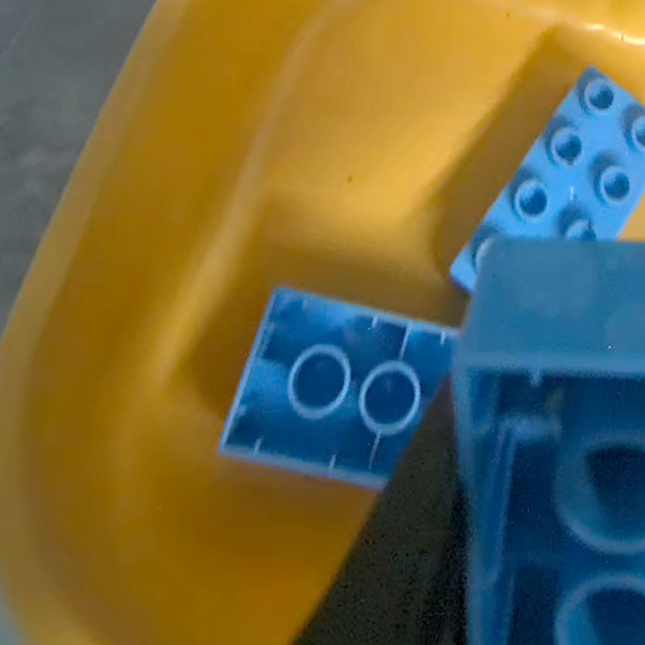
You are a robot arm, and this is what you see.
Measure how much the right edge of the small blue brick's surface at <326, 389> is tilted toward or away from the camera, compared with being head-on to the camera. Toward the camera by 9°.
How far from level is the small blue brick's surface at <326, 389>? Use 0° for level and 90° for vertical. 6°.
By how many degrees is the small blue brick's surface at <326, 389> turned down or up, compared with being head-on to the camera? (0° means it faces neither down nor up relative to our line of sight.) Down by 6°.
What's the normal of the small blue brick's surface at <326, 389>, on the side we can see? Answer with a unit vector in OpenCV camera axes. (-0.16, 0.03, -0.99)
